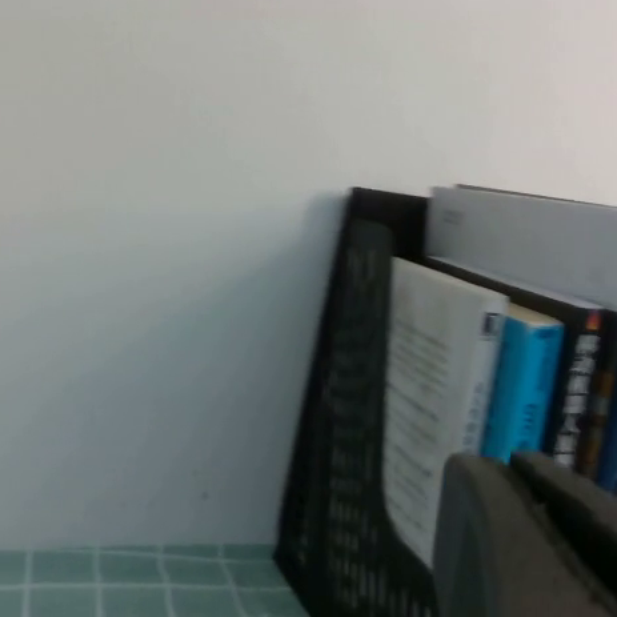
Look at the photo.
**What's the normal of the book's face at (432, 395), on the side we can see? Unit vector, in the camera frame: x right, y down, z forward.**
(-0.93, -0.08, -0.35)

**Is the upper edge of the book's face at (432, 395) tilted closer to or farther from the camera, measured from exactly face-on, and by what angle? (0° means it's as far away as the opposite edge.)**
Farther by 5 degrees

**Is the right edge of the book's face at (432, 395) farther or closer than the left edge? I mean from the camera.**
Closer

